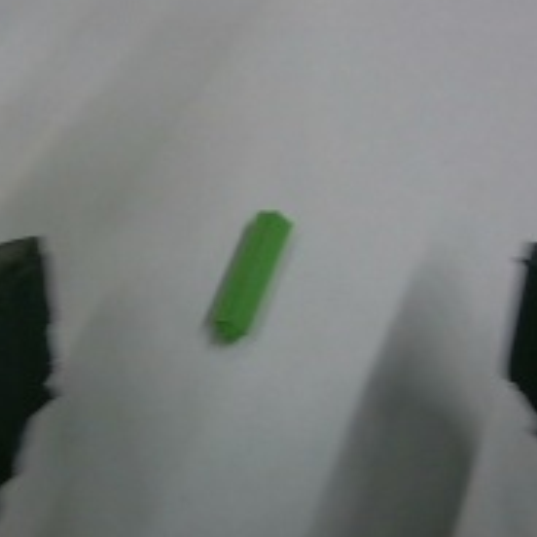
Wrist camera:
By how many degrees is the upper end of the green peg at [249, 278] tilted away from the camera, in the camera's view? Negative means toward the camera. 24
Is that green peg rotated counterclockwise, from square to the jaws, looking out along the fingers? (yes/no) no
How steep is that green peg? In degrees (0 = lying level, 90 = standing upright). 0 degrees
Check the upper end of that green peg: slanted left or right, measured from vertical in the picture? right
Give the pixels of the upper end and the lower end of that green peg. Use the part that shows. [277, 211] and [220, 345]
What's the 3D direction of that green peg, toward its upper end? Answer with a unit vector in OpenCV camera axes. (0.34, -0.83, 0.43)
